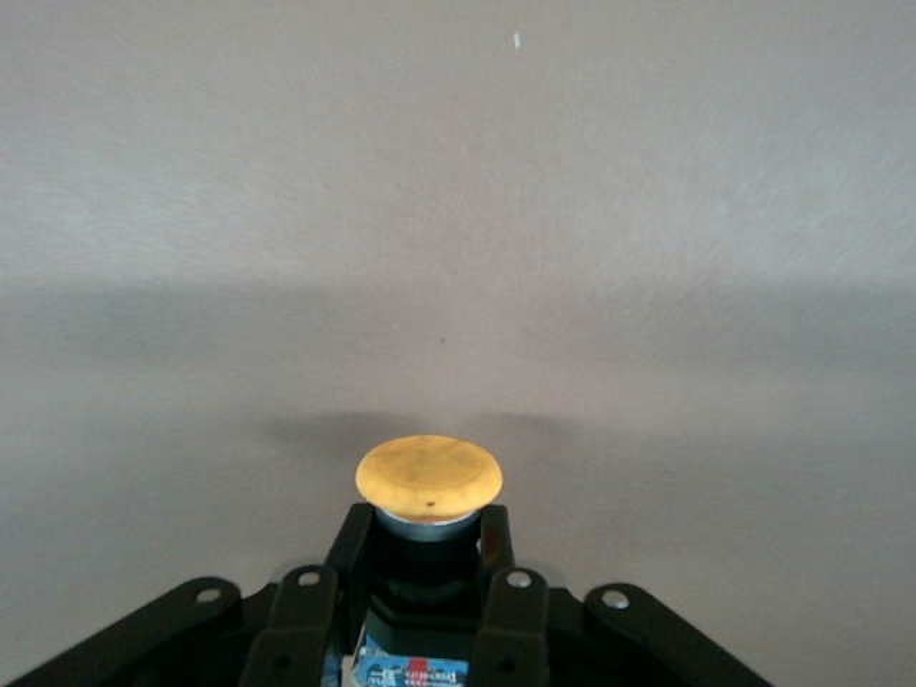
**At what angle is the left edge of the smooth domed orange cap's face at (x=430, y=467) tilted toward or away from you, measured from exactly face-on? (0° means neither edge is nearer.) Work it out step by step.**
Normal (right, down, forward): x=0.03, y=-0.95, z=-0.32
Result: 1 degree toward

